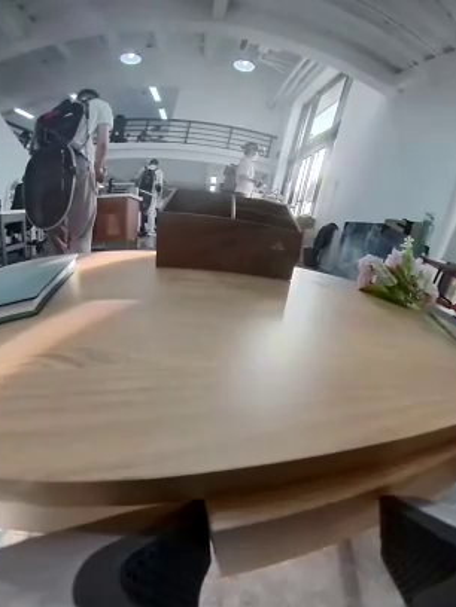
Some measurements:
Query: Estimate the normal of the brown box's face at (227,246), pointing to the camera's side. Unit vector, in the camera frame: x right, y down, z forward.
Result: x=0.05, y=0.29, z=-0.96
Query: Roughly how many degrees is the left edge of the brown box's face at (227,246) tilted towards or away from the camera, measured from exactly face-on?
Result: towards the camera by 3°
